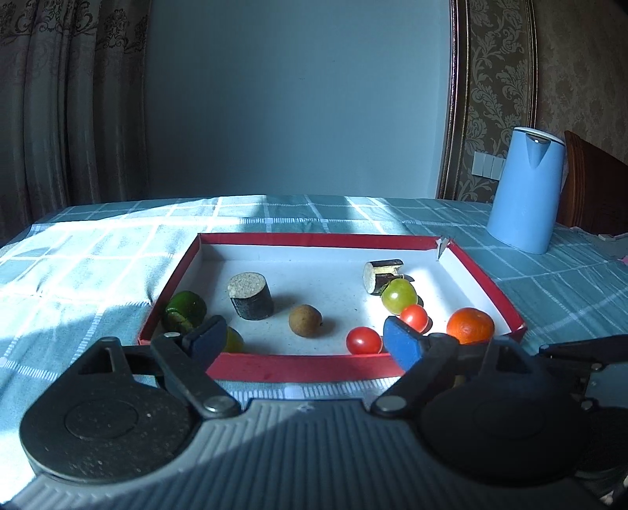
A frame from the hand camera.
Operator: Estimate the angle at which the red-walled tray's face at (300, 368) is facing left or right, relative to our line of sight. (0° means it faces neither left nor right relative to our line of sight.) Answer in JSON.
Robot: {"direction": "right", "degrees": 4}
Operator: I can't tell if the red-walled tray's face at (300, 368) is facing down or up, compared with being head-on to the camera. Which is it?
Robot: down
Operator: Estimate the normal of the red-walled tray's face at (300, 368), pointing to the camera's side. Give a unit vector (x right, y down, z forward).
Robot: x=0.08, y=0.55, z=-0.83
